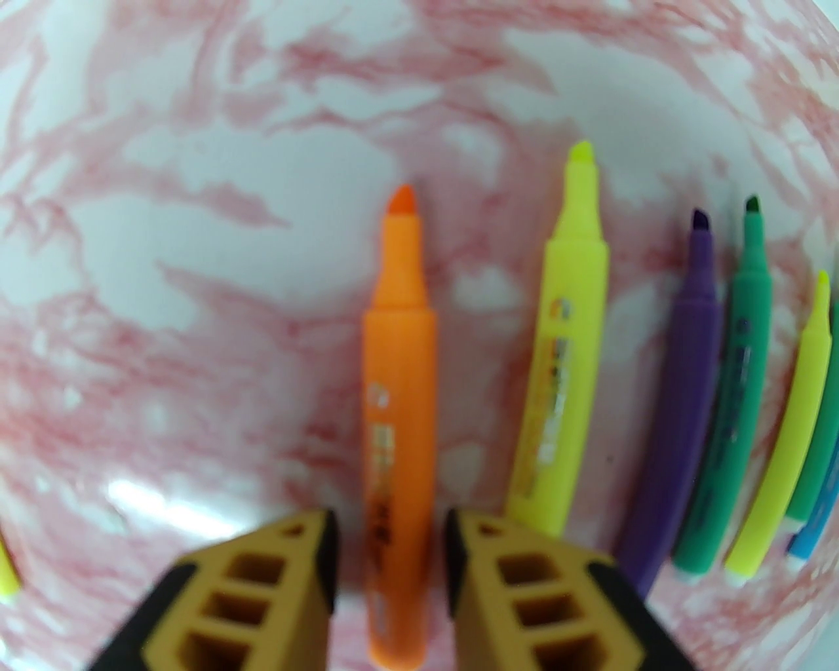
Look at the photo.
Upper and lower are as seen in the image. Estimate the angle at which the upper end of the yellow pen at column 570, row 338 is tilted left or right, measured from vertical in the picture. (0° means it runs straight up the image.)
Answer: right by 7°
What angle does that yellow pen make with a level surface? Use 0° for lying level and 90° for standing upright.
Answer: 2°
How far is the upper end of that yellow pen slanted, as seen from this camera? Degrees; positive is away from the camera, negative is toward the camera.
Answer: 4
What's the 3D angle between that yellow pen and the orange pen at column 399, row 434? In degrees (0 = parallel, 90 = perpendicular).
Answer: 8°
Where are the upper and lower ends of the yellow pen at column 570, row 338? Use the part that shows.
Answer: column 582, row 141 and column 530, row 532
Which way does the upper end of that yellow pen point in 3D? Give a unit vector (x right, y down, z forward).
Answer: [0.15, -0.99, 0.01]
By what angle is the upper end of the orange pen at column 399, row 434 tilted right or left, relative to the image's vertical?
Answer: right by 1°
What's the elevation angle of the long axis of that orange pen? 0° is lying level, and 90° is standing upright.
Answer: 2°
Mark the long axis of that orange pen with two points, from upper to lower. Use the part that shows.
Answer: column 401, row 185 and column 395, row 670
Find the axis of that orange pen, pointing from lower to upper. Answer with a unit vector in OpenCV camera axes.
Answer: [0.01, -1.00, -0.01]
